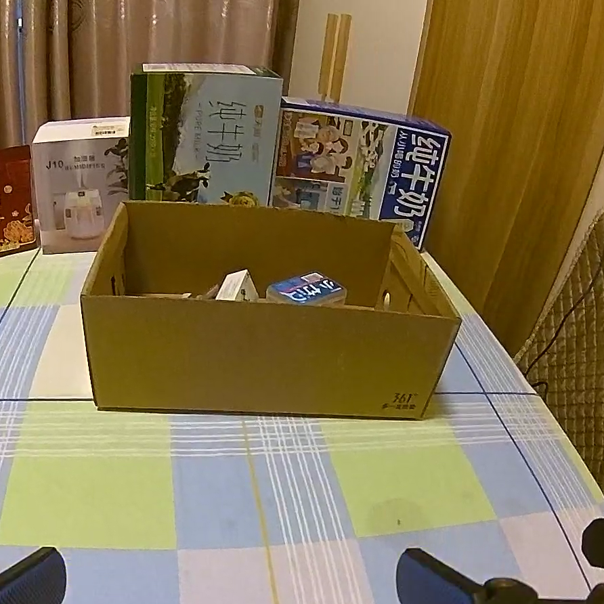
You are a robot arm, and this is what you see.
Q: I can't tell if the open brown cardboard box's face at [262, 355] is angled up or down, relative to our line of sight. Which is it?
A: Down
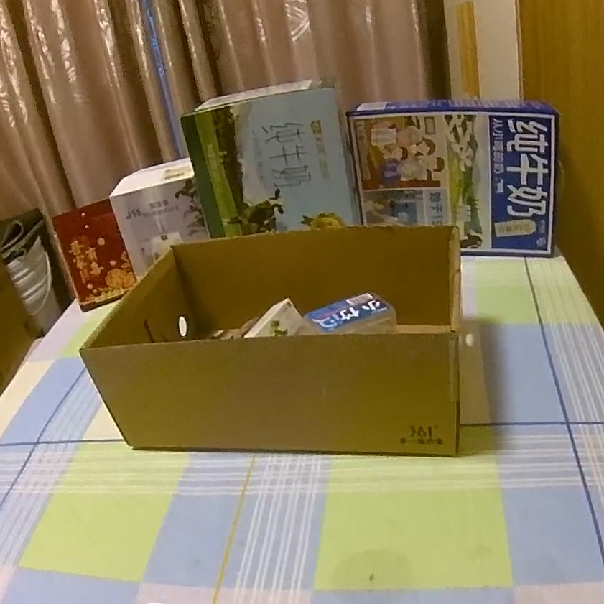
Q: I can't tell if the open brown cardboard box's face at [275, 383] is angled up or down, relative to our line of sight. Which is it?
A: Down
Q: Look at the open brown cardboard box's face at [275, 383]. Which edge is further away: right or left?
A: Left
